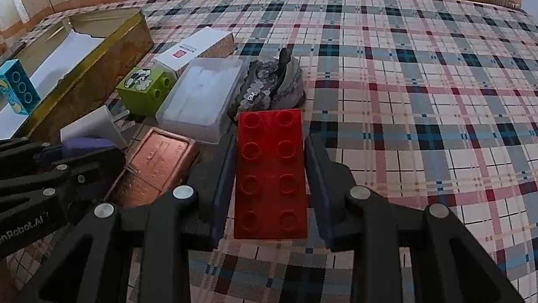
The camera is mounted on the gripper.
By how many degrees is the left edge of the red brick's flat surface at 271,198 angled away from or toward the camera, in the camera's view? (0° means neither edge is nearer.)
away by 5 degrees
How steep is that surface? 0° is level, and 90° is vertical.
23 degrees
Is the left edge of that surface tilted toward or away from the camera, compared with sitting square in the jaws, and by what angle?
away by 5 degrees
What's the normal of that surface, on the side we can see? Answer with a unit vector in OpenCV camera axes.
(-0.09, -0.21, -0.97)
